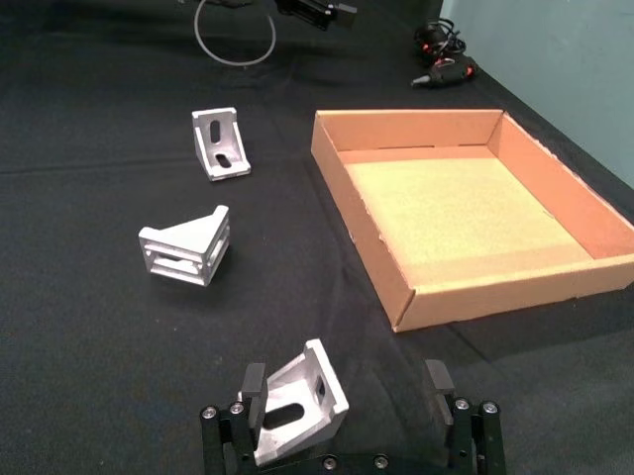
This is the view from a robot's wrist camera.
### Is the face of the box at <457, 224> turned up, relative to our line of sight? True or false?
True

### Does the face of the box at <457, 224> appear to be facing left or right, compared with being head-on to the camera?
Right

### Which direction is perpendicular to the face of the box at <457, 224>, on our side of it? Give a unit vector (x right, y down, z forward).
x=0.14, y=-0.67, z=-0.73

